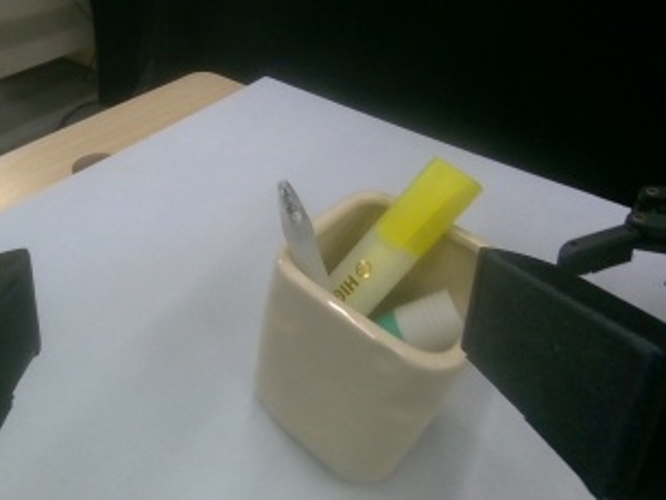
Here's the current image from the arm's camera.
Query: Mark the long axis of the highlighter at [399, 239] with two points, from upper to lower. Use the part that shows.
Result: [461, 170] and [341, 301]
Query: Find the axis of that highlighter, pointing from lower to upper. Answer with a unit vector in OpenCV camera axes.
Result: x=0.63, y=-0.75, z=-0.21
